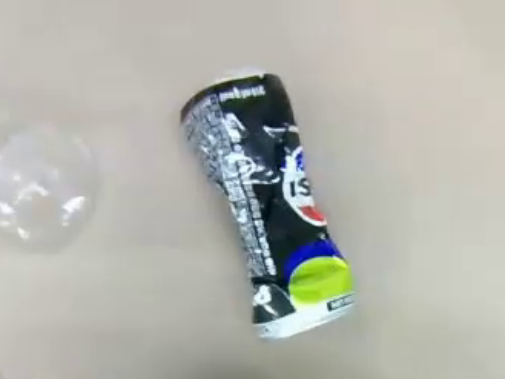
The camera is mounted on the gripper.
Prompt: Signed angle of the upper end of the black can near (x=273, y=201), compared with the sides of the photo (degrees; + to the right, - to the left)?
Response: -19

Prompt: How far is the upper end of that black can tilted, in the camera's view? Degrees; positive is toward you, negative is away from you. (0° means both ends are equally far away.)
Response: -8

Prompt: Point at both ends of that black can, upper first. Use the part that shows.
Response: (x=230, y=76) and (x=314, y=327)

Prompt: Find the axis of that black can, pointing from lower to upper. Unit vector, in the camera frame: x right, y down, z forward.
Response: (-0.31, -0.94, 0.16)

